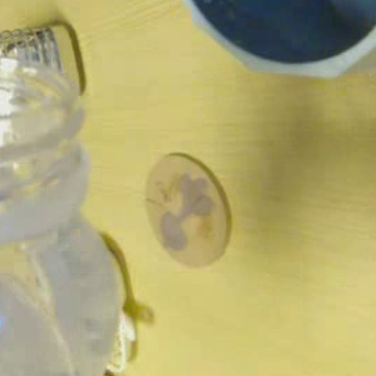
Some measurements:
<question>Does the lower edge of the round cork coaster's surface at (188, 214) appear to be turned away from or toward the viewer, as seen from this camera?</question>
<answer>away from the viewer</answer>
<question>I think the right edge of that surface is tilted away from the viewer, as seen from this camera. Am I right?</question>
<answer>no</answer>
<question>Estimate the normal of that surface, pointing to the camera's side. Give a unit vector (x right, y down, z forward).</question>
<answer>[-0.73, 0.25, -0.63]</answer>
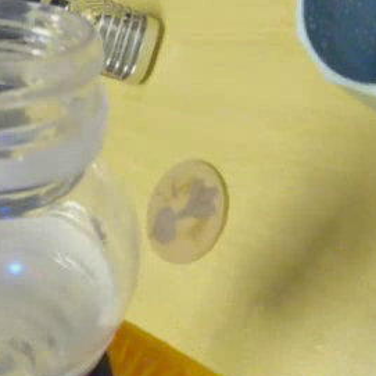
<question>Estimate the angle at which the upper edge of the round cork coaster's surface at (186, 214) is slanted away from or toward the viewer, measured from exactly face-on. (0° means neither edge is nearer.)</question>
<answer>away from the viewer by 11°</answer>
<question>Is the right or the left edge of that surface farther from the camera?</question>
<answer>the left edge</answer>
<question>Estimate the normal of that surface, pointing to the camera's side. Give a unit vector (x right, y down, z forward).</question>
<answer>[-0.70, -0.17, -0.69]</answer>
